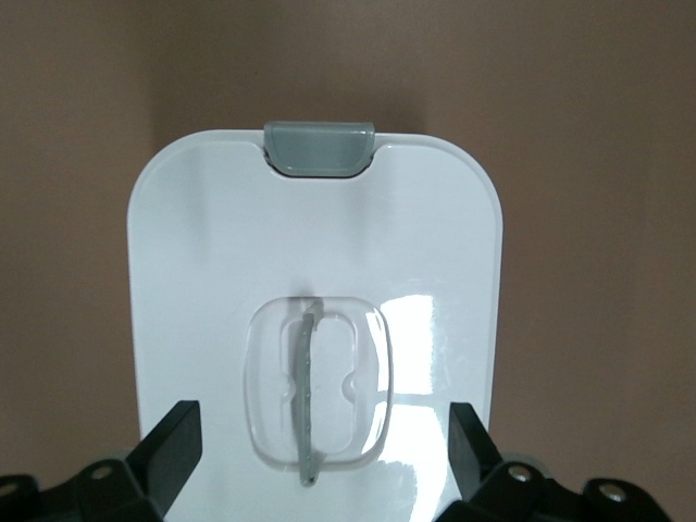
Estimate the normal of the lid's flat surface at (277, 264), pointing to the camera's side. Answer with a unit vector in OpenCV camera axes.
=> (0.05, 0.17, -0.98)
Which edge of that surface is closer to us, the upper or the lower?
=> the upper edge
